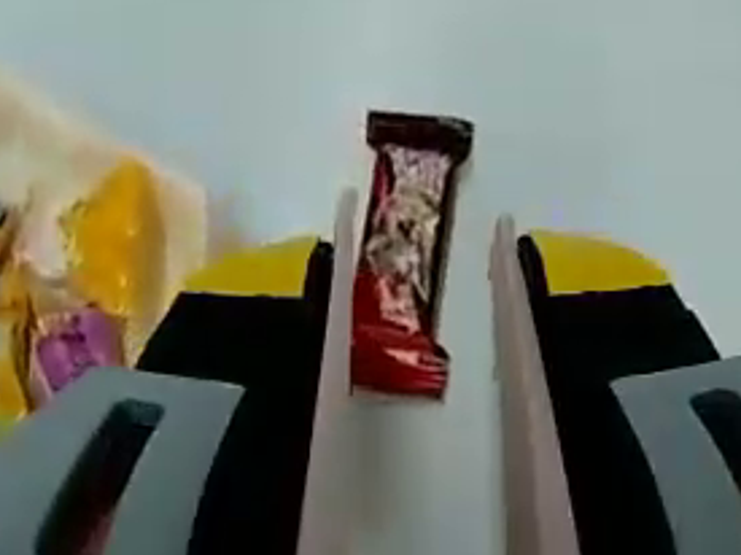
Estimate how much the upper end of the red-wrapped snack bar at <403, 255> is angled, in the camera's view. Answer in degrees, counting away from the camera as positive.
18
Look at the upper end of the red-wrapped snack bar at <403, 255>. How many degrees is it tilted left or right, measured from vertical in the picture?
6 deg right
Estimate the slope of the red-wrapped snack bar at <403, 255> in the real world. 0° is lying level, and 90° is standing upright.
3 deg
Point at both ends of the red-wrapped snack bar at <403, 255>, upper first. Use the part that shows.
<418, 115> and <389, 394>
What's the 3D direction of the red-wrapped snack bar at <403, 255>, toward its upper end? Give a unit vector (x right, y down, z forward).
[0.12, -0.96, 0.24]
